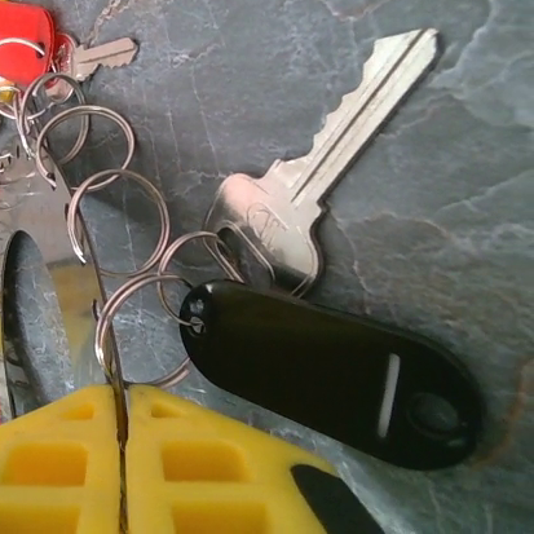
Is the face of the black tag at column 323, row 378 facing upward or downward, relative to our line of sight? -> Down.
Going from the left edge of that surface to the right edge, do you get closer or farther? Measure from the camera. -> Closer.
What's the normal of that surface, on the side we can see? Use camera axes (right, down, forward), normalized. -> x=-0.55, y=0.22, z=-0.80
